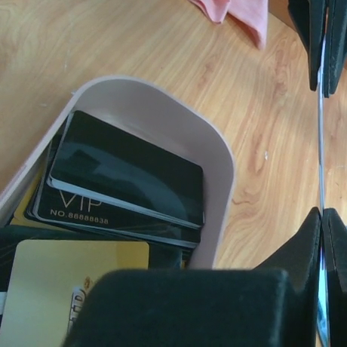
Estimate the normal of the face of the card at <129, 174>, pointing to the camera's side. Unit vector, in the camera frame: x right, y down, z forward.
x=0.55, y=-0.51, z=-0.66

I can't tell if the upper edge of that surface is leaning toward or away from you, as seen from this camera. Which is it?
away

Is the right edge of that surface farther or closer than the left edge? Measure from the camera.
farther

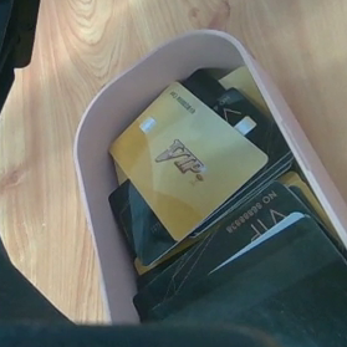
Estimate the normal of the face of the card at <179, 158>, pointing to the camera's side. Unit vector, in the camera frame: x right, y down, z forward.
x=-0.54, y=-0.47, z=-0.70

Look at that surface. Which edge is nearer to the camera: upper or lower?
lower

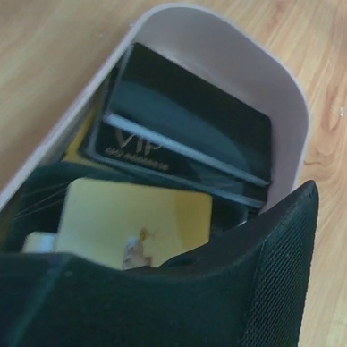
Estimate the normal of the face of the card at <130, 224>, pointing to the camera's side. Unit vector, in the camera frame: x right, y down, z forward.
x=0.37, y=-0.24, z=-0.90

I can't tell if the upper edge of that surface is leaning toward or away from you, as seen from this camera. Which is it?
away

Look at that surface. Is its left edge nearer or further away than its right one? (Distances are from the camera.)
nearer

